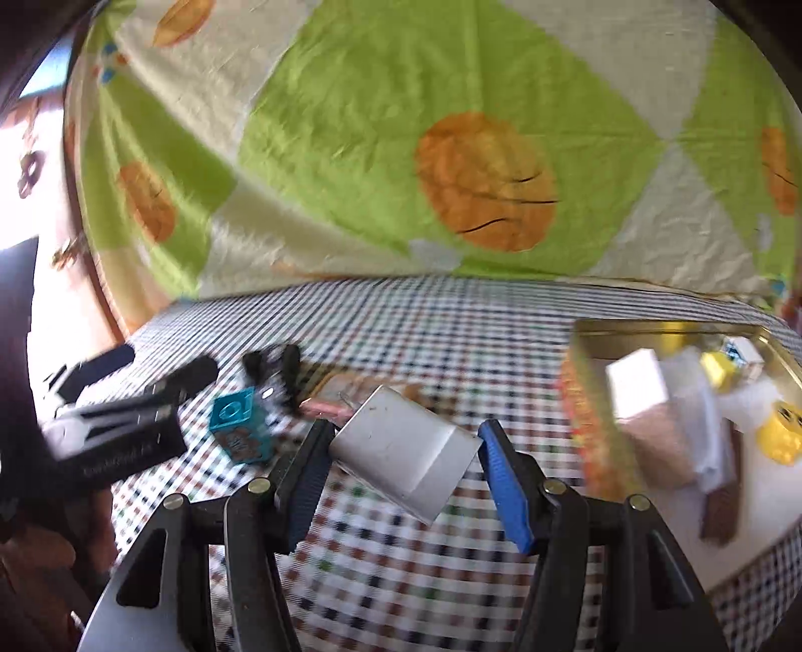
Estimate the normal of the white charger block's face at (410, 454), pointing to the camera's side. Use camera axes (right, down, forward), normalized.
(-0.02, -0.69, -0.73)
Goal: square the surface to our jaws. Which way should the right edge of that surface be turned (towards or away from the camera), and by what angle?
turn it 1° away from the camera
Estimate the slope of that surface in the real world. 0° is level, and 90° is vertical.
16°
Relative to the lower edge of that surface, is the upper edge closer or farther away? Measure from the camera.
farther away
